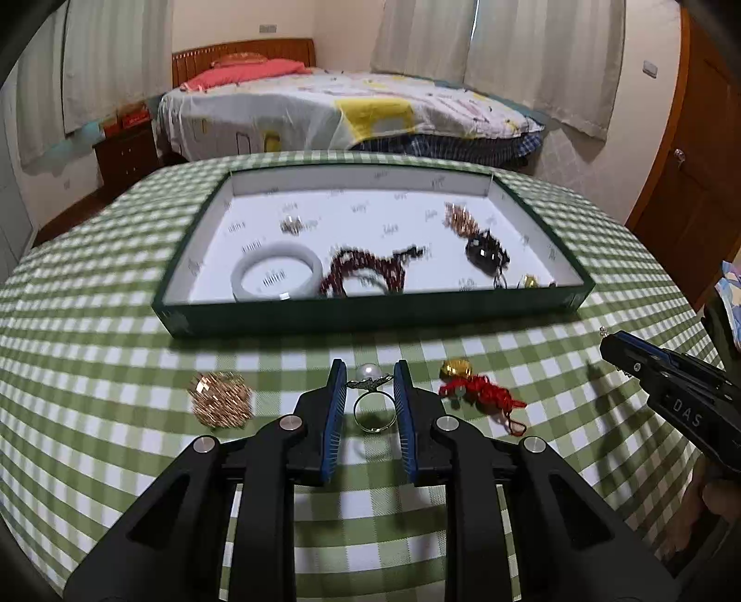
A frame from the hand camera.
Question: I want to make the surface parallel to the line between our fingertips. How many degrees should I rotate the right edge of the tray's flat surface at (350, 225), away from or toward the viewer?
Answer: Turn it toward the viewer by 4°

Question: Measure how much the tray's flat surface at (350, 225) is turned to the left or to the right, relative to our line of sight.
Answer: Right by 4°

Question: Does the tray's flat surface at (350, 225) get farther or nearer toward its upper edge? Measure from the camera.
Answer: Farther

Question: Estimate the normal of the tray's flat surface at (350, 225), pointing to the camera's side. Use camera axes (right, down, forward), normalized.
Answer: [0.08, -0.67, -0.74]

